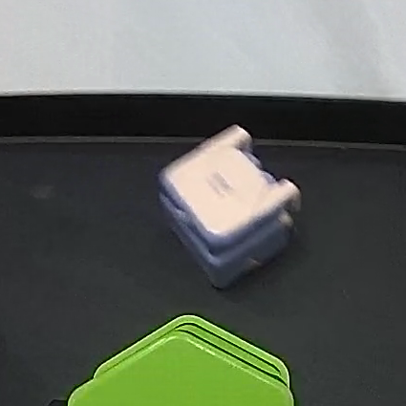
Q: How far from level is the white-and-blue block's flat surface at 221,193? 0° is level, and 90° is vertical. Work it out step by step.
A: Normal (right, down, forward): [-0.07, -0.48, -0.87]
Up: [-0.10, -0.49, -0.87]
Result: 2 degrees
